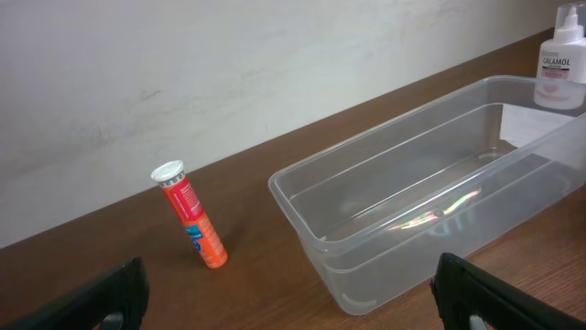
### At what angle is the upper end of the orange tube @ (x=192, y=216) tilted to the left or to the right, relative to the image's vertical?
left by 31 degrees

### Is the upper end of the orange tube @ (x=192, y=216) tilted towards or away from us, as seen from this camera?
towards

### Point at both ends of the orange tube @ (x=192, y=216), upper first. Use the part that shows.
(x=162, y=165) and (x=221, y=265)

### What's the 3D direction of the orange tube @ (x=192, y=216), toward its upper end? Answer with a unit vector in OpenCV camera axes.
(-0.26, -0.82, -0.51)

